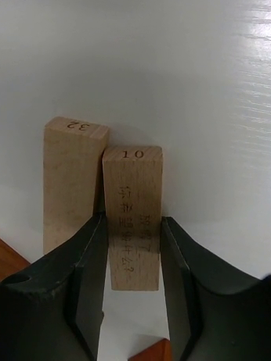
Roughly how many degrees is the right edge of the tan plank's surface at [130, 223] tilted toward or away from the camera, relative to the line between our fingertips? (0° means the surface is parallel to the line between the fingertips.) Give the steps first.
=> Normal (right, down, forward): x=-0.06, y=0.44, z=-0.89
Line between the fingertips: x=1.00, y=-0.01, z=0.00
Result: toward the camera by 3°
